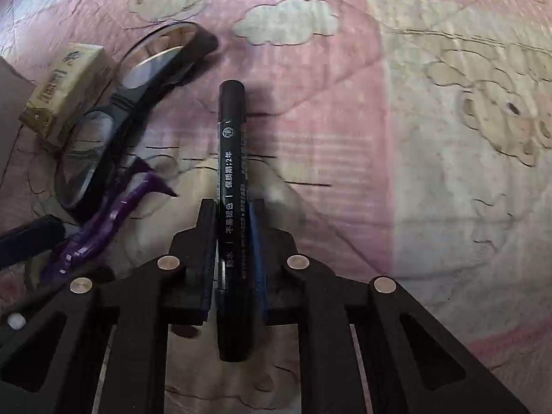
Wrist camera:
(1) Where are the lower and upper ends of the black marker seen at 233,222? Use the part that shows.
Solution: 238,362 and 229,80
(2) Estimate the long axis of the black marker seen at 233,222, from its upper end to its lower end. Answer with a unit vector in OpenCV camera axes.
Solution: (0.08, 0.98, -0.18)
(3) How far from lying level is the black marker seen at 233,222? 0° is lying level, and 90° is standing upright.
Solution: 1 degree
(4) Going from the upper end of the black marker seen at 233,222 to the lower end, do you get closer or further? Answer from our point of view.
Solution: closer
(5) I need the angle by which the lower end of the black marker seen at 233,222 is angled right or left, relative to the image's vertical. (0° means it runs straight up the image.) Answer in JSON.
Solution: {"direction": "right", "degrees": 2}
